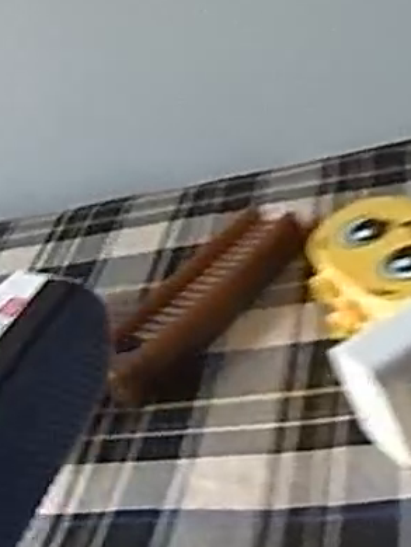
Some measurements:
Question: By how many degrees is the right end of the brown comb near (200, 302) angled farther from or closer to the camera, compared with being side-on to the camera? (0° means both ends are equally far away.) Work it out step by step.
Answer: Ends: right (292, 212); left (108, 392)
Axis, left to right (right, down, forward): x=0.63, y=-0.60, z=0.49
Result: 28 degrees farther

